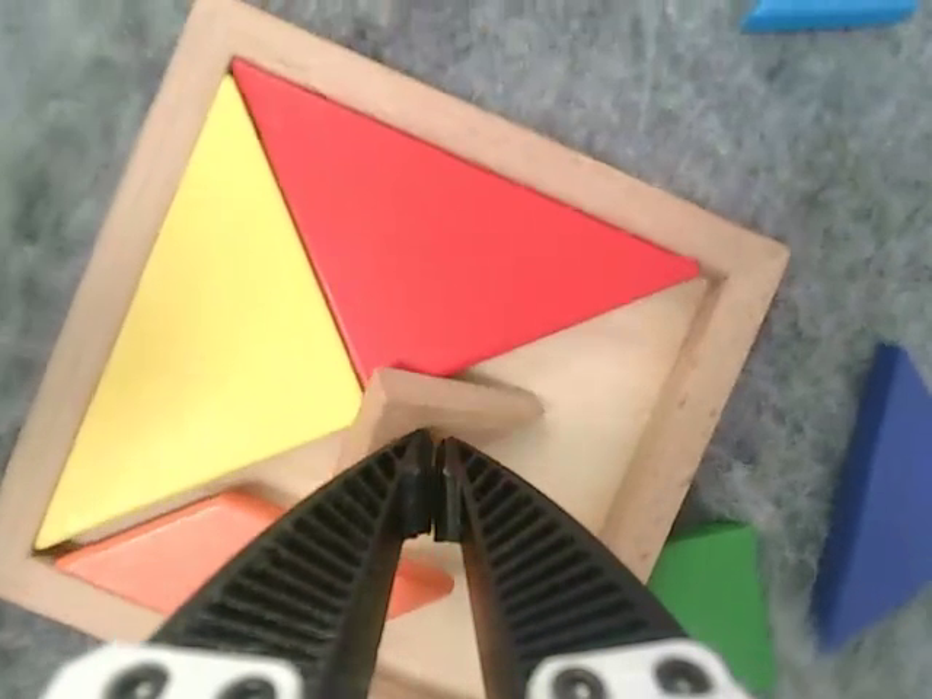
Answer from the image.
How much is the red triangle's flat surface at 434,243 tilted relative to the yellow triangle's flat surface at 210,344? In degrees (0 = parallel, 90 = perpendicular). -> 2 degrees.
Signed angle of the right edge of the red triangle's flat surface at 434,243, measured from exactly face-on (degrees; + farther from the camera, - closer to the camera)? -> 1
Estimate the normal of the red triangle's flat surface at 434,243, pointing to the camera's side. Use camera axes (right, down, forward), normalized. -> (0.07, 0.08, -0.99)
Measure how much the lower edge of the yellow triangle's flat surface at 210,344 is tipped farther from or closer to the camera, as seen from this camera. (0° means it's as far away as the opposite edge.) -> Farther by 4 degrees.
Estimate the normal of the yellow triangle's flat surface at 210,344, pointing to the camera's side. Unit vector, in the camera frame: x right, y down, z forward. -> (0.03, 0.08, -1.00)
